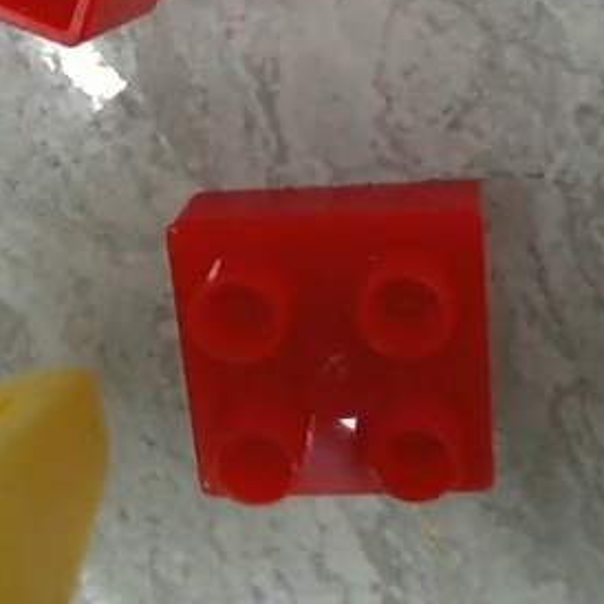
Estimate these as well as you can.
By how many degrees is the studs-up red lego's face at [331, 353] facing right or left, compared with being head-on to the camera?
7 deg left
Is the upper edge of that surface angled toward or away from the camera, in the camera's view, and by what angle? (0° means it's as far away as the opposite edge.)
28 deg toward
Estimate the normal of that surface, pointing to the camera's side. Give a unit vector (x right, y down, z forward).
(-0.15, 0.41, -0.90)
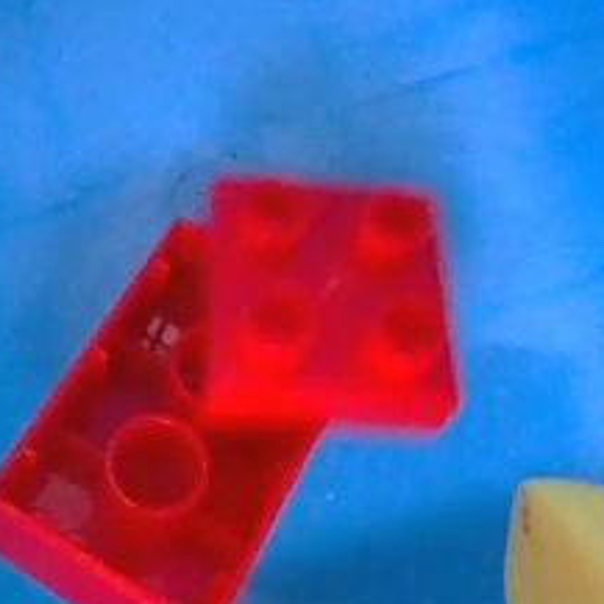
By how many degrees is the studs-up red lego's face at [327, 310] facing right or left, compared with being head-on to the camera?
11 deg right
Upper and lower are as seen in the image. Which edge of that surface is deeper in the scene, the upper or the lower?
Upper
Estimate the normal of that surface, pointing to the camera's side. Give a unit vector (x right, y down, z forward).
(0.15, -0.35, -0.92)
